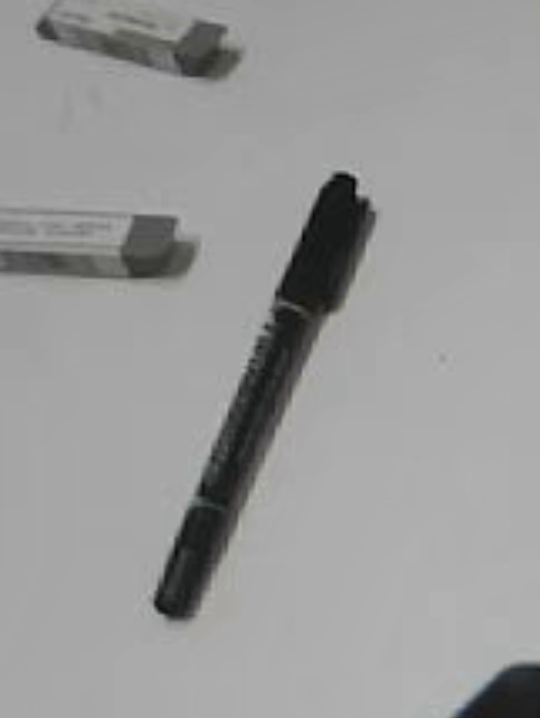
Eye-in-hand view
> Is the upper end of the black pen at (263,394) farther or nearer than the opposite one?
Farther
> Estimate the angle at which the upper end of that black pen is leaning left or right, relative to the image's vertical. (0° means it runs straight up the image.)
23° right
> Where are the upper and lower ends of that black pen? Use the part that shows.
(354,179) and (169,616)
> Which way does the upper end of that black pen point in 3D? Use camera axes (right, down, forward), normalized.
x=0.32, y=-0.80, z=0.50
